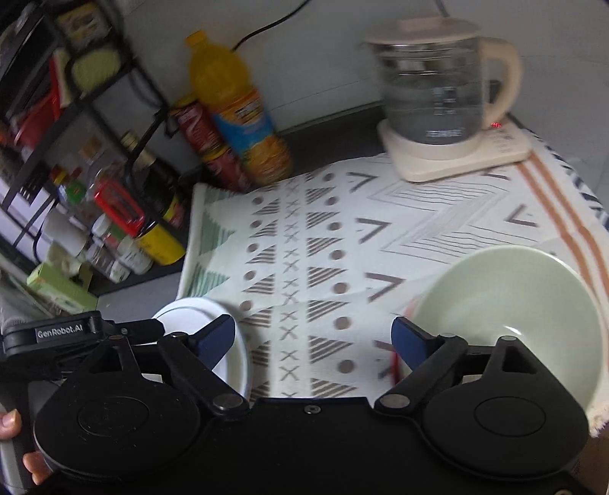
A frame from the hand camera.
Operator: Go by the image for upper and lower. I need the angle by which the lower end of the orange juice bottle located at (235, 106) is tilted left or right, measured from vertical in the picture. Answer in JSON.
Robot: {"direction": "right", "degrees": 30}
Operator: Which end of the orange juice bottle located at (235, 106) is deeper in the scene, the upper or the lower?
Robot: lower
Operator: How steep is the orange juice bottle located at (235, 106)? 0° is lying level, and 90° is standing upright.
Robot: 84°
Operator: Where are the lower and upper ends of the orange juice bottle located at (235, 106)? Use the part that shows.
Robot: (279, 181) and (193, 33)
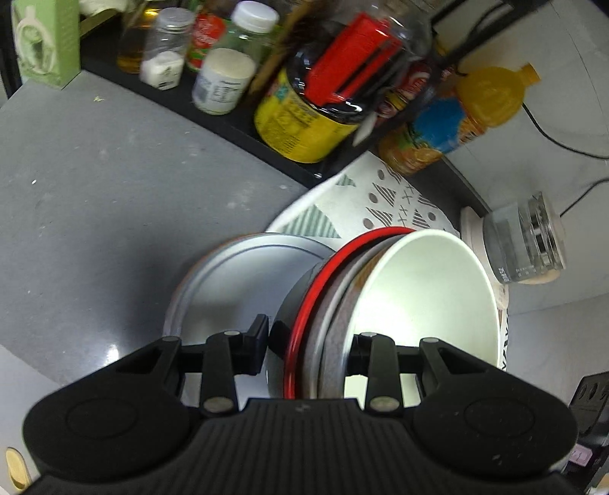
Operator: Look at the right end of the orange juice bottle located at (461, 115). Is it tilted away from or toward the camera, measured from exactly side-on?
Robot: toward
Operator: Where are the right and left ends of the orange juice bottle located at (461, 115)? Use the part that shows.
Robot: (532, 67) and (387, 167)
